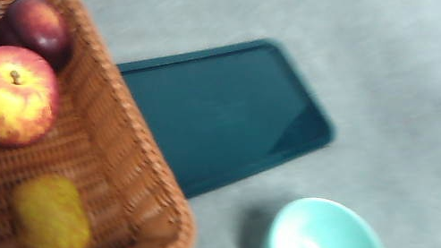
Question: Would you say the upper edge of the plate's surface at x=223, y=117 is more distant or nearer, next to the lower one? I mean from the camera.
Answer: More distant

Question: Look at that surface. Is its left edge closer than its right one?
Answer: Yes

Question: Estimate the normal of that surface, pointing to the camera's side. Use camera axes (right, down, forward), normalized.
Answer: x=0.39, y=-0.55, z=-0.74

